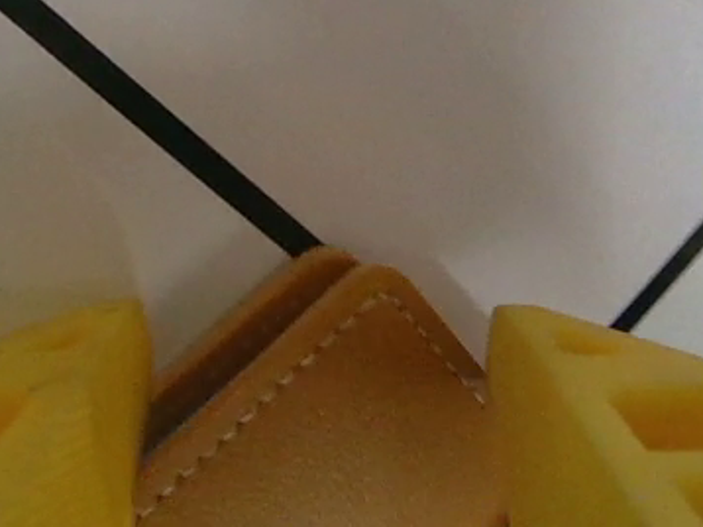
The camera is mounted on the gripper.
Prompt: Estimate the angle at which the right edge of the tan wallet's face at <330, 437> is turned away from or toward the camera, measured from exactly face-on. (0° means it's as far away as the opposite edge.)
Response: Away from the camera by 20°

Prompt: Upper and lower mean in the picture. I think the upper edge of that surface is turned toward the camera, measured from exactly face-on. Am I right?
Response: Yep

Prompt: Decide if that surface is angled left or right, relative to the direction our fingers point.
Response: Right

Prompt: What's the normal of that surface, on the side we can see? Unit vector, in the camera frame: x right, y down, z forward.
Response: [0.33, 0.31, -0.89]

